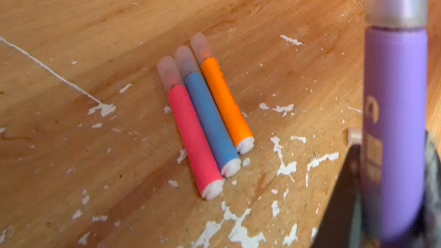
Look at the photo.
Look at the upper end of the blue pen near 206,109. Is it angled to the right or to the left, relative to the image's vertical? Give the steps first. Ends: upper 180,46; lower 233,174
Result: Left
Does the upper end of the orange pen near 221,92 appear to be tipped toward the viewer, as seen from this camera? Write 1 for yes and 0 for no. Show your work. Ends: upper 195,34; lower 248,151
Axis, lower to upper (right, down, forward): x=-0.39, y=-0.77, z=0.51
Result: 0
